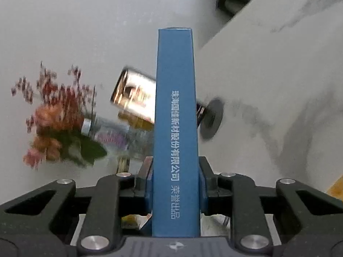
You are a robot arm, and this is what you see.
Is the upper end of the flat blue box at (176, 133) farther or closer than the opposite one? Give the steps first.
Ends: upper (174, 28); lower (177, 238)
Axis, lower to upper (right, down, forward): x=-0.01, y=-0.90, z=0.44
Result: Farther.
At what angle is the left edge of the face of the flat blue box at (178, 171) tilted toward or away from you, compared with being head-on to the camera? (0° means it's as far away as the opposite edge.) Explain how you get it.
Normal (right, down, forward): x=-0.08, y=-0.46, z=-0.89
Result: Away from me by 4°.
